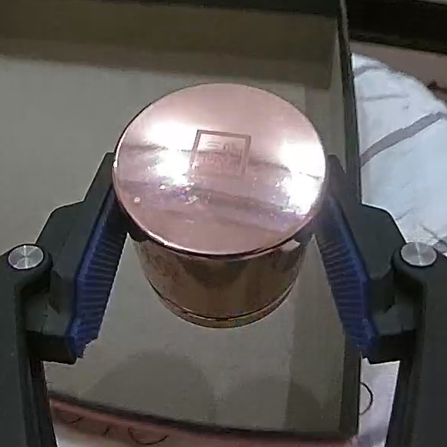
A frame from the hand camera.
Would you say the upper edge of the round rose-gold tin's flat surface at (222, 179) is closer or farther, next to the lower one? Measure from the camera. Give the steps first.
Normal (right, down, forward): x=0.00, y=-0.43, z=-0.90
Result: farther

